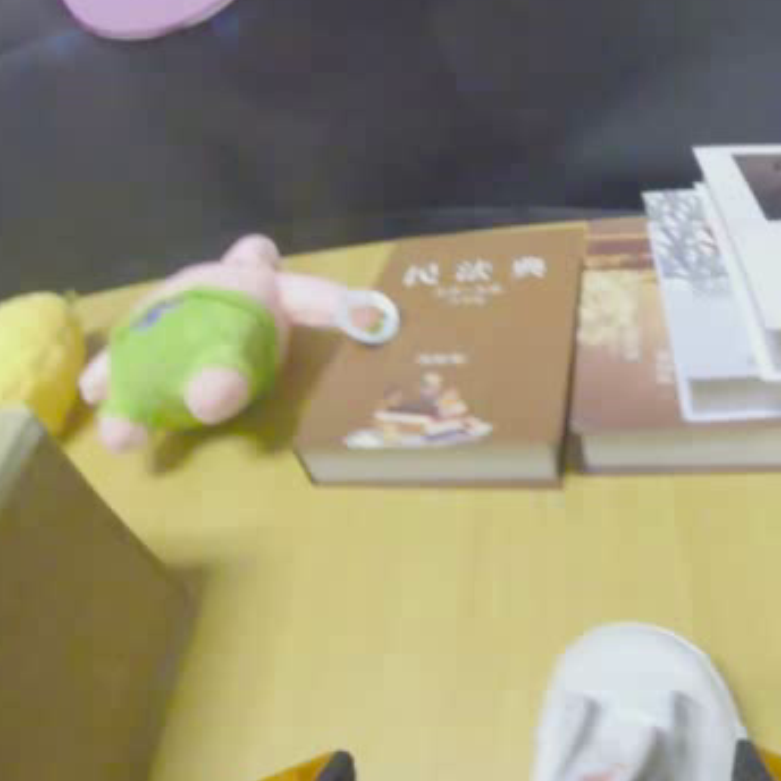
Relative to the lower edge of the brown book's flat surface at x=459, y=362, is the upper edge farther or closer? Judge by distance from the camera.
farther

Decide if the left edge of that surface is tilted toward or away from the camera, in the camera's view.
away from the camera

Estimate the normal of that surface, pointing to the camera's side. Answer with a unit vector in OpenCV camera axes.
(-0.27, -0.74, -0.62)

